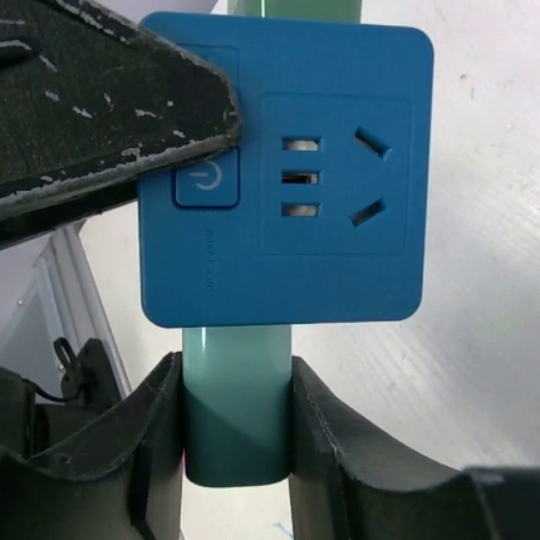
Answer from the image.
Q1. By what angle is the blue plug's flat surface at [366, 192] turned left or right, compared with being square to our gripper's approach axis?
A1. Right by 10 degrees

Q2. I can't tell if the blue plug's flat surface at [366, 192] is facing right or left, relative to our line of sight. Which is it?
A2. Right

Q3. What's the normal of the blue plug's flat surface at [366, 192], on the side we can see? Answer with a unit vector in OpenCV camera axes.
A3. x=0.19, y=0.08, z=-0.98

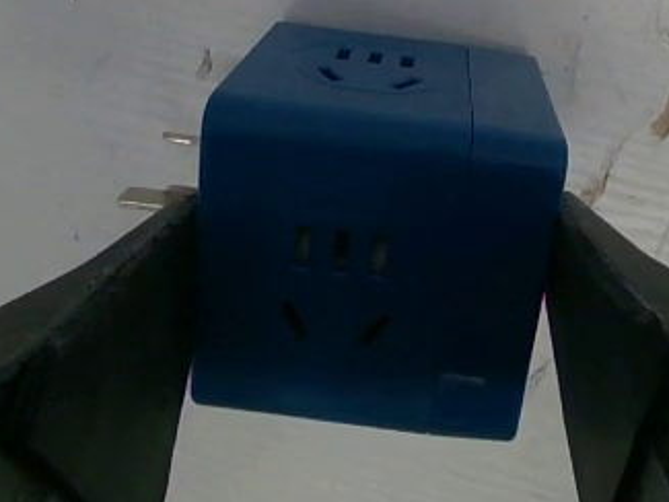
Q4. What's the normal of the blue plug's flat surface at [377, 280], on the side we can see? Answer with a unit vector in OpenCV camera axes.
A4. x=-0.10, y=0.42, z=-0.90

